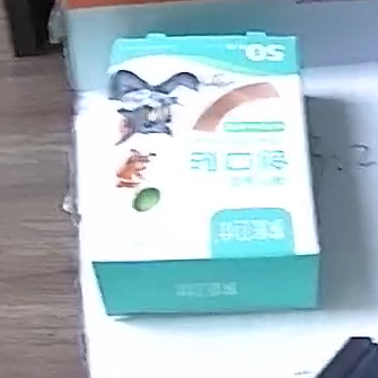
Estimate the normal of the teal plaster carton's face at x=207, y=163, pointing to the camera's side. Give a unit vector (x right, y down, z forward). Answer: x=-0.07, y=-0.63, z=-0.77
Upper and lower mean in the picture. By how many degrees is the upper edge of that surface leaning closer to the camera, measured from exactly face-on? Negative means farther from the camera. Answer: -41
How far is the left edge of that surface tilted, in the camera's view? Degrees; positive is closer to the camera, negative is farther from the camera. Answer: -4
